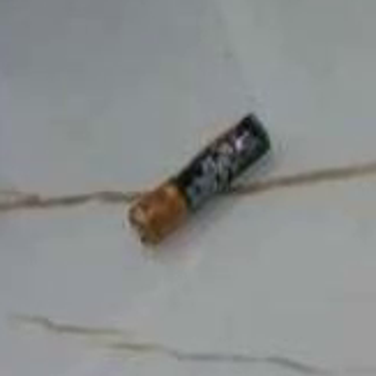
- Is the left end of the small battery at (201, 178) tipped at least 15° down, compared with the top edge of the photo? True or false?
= true
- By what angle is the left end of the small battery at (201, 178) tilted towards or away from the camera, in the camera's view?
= 9° towards the camera
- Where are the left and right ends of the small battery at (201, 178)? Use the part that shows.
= (136, 231) and (263, 128)
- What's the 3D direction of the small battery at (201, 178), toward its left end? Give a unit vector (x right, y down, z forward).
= (-0.81, 0.58, -0.14)
